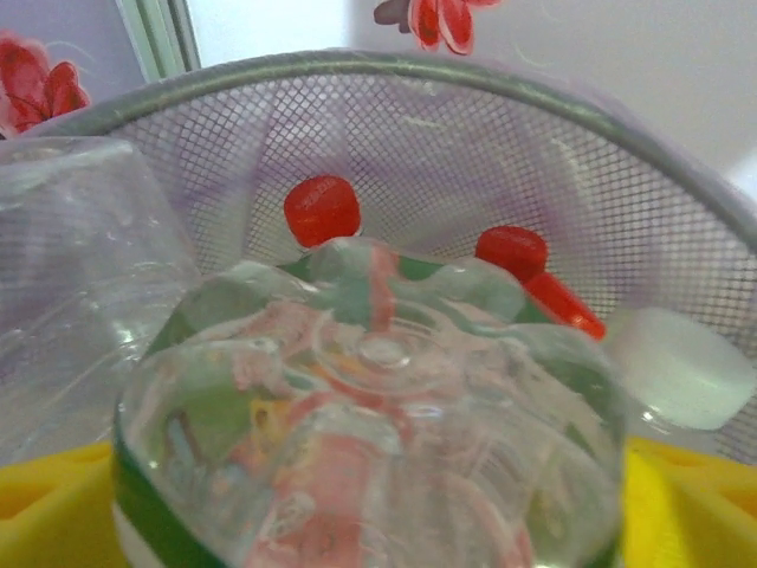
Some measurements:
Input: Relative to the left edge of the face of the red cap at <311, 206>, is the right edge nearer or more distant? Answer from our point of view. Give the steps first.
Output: Normal (right, down, forward): [0.31, 0.65, -0.69]
Result: More distant
